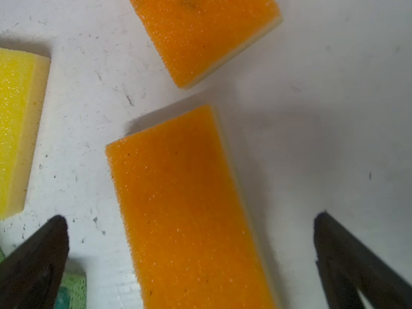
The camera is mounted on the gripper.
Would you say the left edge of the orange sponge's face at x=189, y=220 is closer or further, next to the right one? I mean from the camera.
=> further
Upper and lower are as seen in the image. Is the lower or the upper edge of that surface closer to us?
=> upper
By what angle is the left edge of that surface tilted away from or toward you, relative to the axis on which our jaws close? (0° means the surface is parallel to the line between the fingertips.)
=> away by 19 degrees
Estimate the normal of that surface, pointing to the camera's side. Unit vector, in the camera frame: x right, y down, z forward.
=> (-0.27, 0.15, -0.95)
